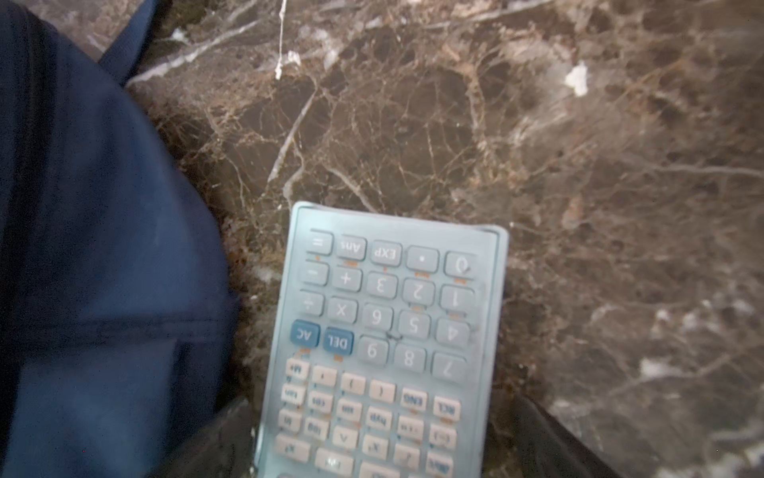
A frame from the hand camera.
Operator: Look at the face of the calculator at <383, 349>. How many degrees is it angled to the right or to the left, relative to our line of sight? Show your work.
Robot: Normal (right, down, forward): [-0.15, -0.05, -0.99]
Result: 9° left
